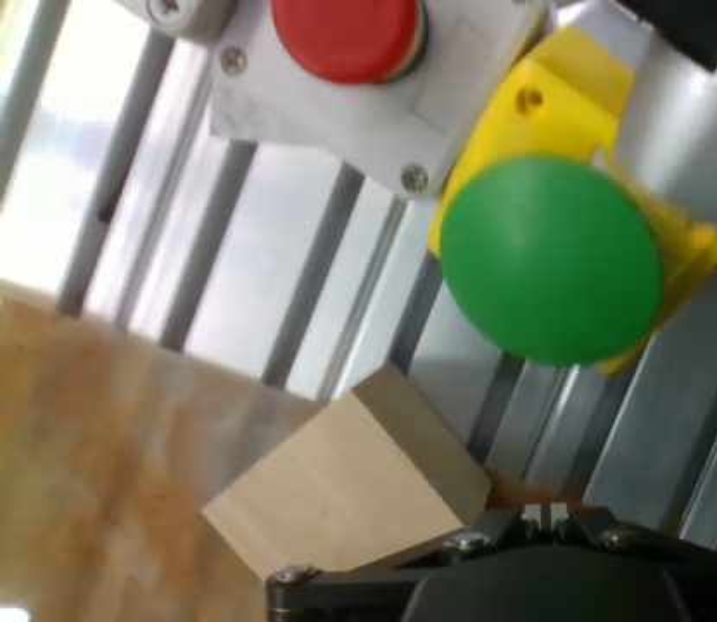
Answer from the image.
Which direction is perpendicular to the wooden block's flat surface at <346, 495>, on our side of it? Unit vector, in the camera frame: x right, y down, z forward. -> x=-0.29, y=0.07, z=-0.95
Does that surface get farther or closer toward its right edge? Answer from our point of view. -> closer
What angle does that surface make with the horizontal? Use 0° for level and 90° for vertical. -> 2 deg
